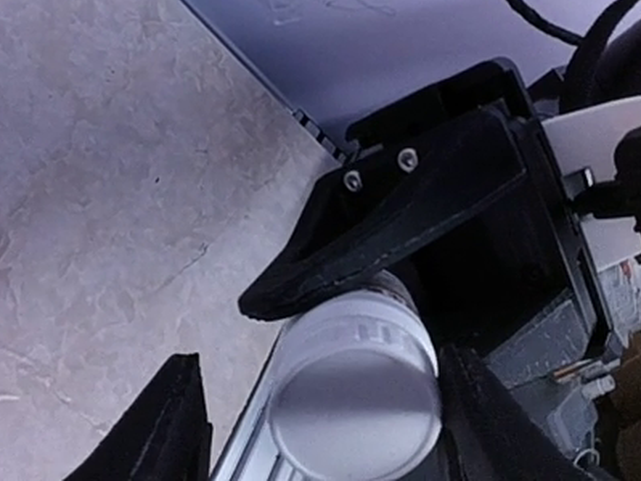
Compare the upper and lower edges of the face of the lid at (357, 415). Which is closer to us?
upper
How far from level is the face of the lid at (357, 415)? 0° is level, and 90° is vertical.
57 degrees
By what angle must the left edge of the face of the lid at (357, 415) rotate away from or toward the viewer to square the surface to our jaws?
turn it toward the viewer by 1 degree
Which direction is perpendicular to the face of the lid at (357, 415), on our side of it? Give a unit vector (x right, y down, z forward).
x=-0.01, y=0.16, z=-0.99
